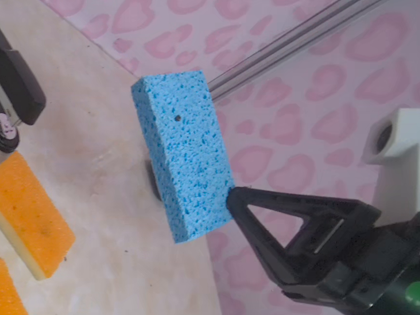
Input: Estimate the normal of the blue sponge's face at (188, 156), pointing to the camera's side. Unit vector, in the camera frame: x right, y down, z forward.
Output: x=0.78, y=-0.32, z=-0.54
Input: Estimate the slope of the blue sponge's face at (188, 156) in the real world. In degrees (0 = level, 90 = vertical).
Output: 18°
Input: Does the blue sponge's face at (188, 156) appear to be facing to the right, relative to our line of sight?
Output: yes
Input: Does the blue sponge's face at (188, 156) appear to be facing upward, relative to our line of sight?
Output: yes
